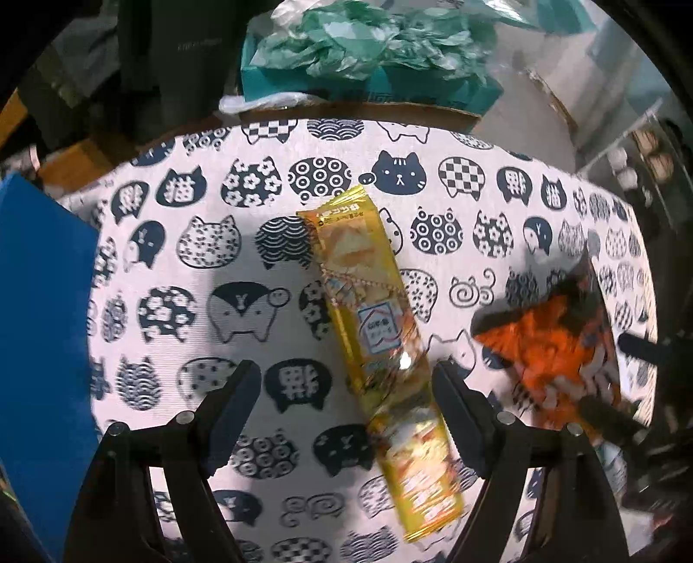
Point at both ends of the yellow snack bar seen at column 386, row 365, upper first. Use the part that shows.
column 332, row 193 and column 433, row 535
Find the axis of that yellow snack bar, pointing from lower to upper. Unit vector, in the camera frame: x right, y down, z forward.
x=-0.29, y=-0.94, z=0.18
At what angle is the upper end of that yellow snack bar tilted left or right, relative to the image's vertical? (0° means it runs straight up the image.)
left by 17 deg
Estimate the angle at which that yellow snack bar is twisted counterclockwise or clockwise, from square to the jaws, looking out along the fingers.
counterclockwise by 18 deg
